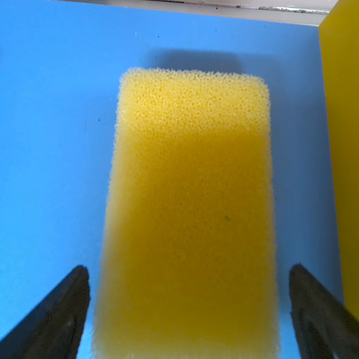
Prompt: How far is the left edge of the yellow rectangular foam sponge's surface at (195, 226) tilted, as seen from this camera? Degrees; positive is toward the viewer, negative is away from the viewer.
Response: 5

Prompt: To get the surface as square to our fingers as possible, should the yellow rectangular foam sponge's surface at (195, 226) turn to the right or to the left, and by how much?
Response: turn it to the left by 4 degrees

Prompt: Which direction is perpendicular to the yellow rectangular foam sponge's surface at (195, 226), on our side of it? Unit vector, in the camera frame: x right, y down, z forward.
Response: x=0.02, y=-0.11, z=-0.99

